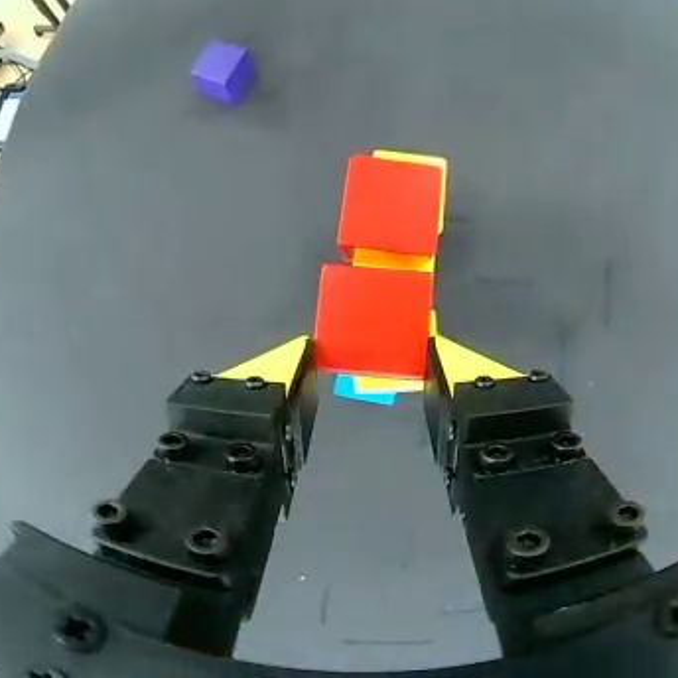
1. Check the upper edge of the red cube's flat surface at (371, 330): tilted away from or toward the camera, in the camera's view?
away from the camera
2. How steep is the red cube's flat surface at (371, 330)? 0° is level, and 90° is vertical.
9°
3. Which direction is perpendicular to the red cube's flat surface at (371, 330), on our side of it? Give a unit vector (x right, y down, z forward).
x=-0.05, y=-0.14, z=-0.99
